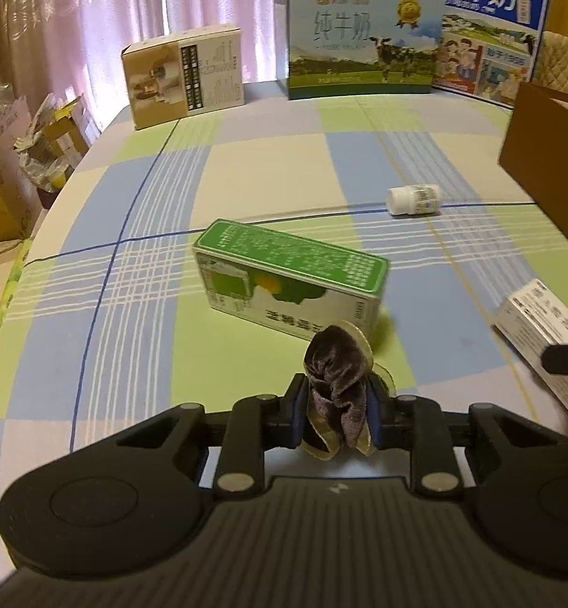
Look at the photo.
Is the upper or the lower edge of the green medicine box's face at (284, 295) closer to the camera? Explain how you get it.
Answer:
Normal (right, down, forward): [-0.42, 0.69, -0.59]
Result: The upper edge.
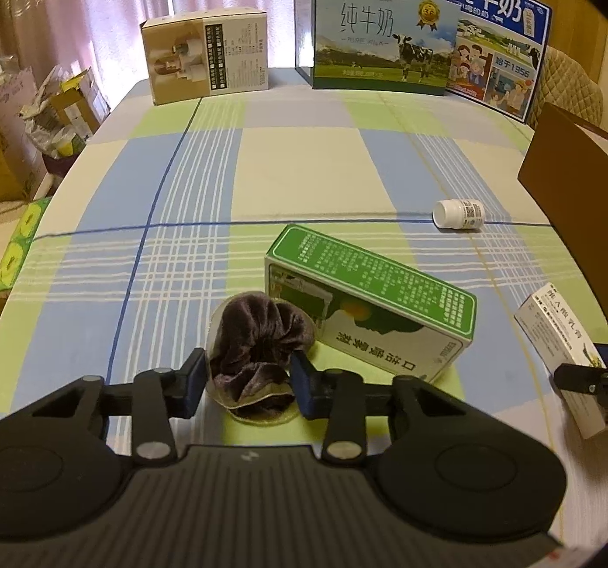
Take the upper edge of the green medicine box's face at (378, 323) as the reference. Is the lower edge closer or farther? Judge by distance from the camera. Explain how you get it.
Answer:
Normal (right, down, forward): [-0.41, 0.66, -0.63]
Result: Farther.
